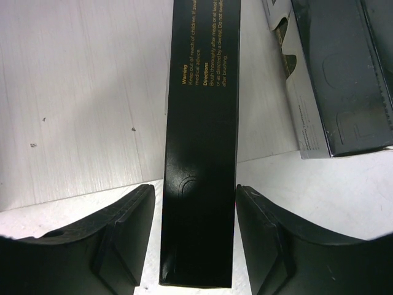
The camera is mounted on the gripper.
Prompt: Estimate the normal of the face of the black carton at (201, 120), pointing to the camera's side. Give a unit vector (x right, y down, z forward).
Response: x=0.03, y=-0.08, z=-1.00

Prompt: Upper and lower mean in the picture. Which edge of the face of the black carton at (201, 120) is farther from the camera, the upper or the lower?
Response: upper

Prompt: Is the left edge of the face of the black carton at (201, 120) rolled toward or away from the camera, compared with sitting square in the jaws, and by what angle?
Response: toward by 1 deg

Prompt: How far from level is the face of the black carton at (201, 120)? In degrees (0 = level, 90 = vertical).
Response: 2 deg

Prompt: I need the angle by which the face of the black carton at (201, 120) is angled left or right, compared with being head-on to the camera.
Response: right by 3 deg

